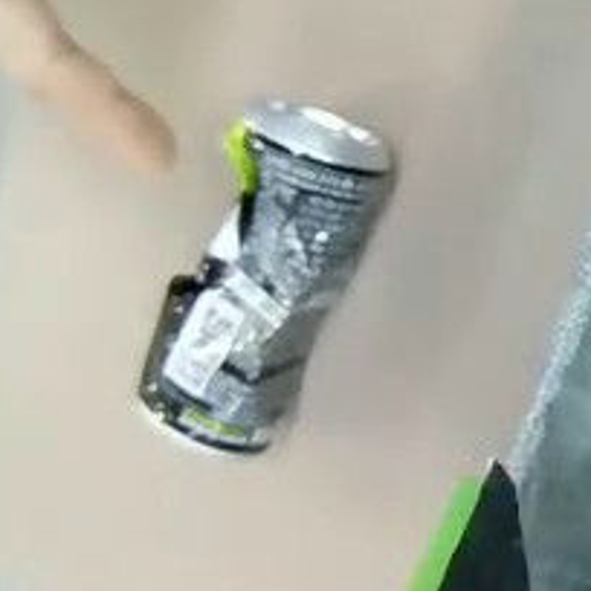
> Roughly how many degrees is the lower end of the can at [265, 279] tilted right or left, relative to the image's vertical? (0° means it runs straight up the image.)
22 degrees left
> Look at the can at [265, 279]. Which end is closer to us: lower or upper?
the upper end
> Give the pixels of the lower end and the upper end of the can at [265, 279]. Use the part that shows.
[202, 446] and [336, 115]
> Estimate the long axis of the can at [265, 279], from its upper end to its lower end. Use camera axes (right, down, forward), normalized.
[-0.38, 0.88, 0.30]
